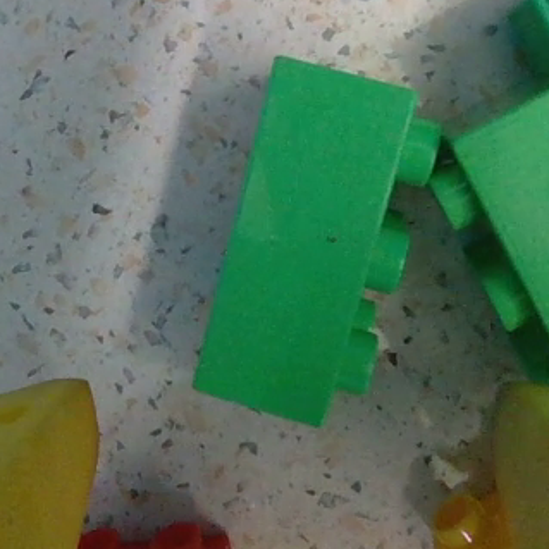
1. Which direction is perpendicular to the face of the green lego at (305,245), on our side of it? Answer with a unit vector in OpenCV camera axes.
[-0.13, 0.26, -0.96]
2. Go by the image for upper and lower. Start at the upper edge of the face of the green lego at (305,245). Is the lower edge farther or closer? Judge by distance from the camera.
farther
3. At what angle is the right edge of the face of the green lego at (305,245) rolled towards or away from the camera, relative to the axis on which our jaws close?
6° towards
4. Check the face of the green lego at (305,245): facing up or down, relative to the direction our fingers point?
up
